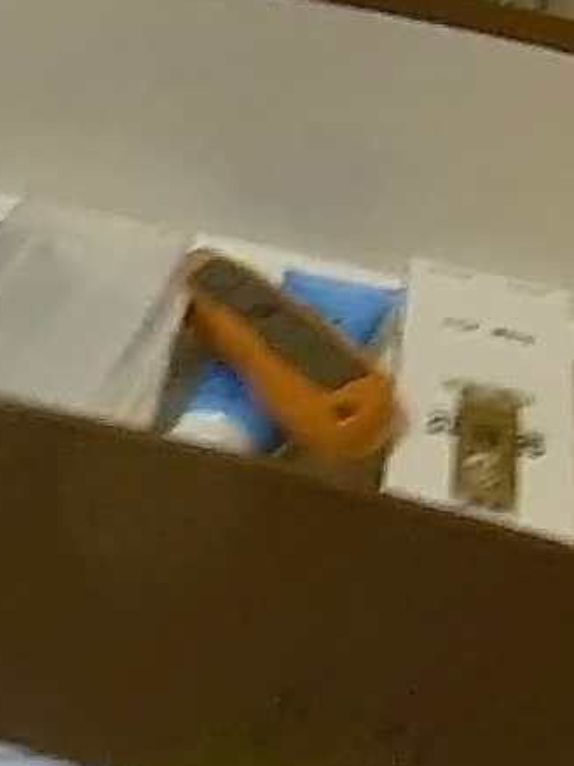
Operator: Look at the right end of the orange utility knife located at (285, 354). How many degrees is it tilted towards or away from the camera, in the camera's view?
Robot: Towards by 53 degrees.
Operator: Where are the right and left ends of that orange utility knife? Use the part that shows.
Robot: (381, 449) and (185, 262)
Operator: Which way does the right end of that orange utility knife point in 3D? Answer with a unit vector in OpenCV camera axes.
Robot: (0.46, 0.44, -0.78)
